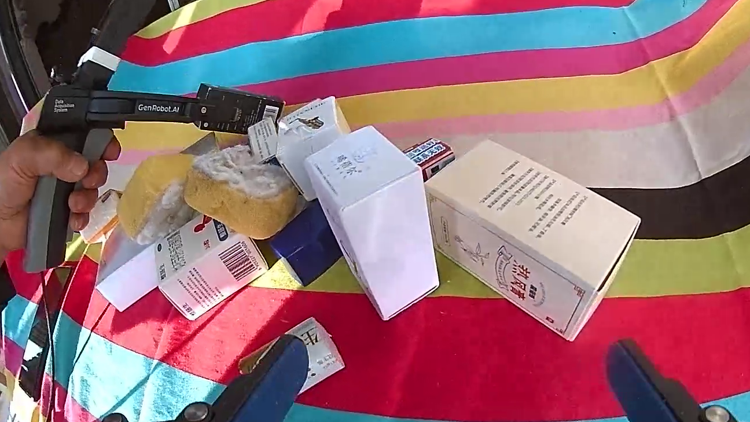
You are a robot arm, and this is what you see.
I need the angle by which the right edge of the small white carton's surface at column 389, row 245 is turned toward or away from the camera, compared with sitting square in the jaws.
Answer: Away by 33 degrees
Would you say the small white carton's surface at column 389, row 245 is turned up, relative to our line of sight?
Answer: No
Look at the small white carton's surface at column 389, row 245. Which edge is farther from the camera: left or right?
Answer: Right
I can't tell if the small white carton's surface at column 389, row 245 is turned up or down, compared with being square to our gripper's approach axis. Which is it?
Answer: Down
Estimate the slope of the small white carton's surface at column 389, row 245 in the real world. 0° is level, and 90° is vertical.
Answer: 88 degrees
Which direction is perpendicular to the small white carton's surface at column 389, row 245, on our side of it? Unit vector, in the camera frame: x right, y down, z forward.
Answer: x=0.39, y=0.57, z=-0.72
